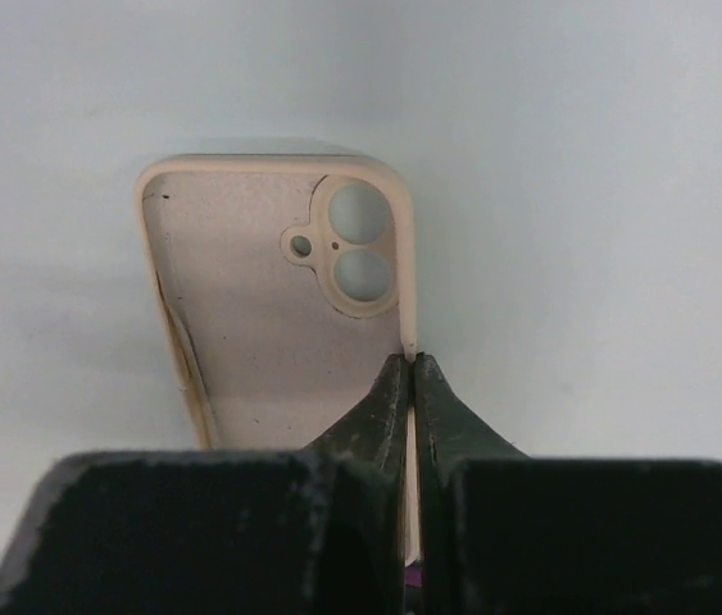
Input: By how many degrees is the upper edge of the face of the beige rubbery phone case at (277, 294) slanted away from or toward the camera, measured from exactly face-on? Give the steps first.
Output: Normal (right, down, forward): [-0.26, 0.44, -0.86]
Result: 27° toward the camera.
